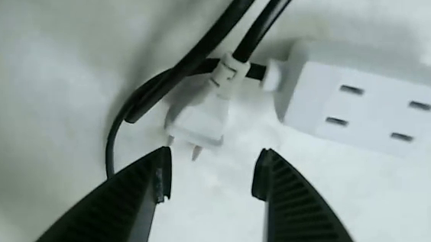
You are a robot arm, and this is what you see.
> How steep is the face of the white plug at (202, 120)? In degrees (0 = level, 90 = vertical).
5 degrees.
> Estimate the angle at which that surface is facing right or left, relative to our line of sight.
Right by 2 degrees.
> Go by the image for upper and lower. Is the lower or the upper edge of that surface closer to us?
Upper.
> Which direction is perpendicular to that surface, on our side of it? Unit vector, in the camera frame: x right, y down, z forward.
[0.06, 0.51, -0.86]
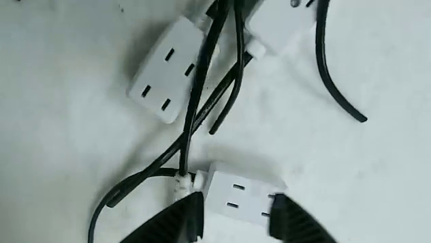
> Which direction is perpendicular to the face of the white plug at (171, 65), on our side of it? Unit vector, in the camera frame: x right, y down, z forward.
[0.08, 0.22, -0.97]
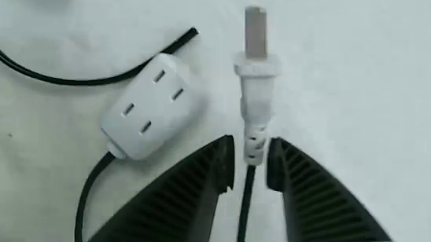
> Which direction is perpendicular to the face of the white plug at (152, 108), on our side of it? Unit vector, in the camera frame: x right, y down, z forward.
[-0.24, 0.12, -0.96]
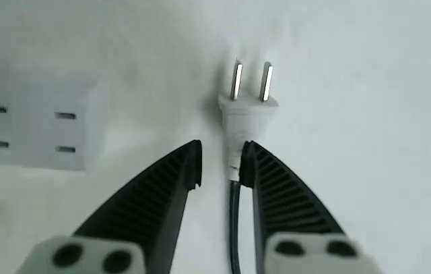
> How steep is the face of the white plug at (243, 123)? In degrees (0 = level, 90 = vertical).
8 degrees.
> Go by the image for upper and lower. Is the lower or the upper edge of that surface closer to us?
Upper.
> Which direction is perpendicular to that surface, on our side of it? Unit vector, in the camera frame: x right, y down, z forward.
[0.19, 0.50, -0.84]
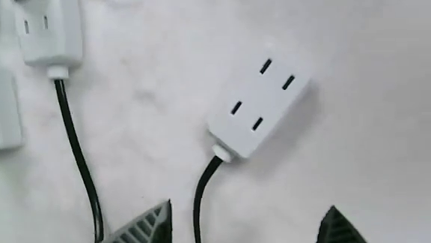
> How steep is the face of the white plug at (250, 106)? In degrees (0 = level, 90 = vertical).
8 degrees.
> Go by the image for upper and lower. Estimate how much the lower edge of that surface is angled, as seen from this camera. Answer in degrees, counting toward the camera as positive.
2
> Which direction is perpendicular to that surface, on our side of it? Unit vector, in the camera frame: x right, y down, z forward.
[-0.19, 0.00, -0.98]
